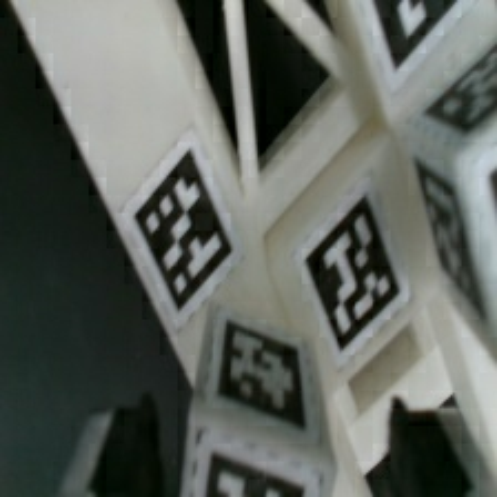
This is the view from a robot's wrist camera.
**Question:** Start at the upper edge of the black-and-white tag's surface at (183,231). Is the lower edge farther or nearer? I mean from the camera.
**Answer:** farther

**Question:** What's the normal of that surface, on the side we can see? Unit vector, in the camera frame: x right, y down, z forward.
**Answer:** [-0.01, 0.33, -0.95]

